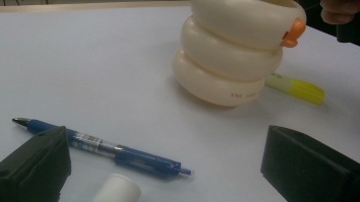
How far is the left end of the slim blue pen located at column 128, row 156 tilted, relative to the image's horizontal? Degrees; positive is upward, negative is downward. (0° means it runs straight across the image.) 19
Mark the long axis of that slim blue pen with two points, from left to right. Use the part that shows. column 65, row 135 and column 190, row 177
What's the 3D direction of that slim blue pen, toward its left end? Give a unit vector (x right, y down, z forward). x=-0.95, y=-0.30, z=-0.02
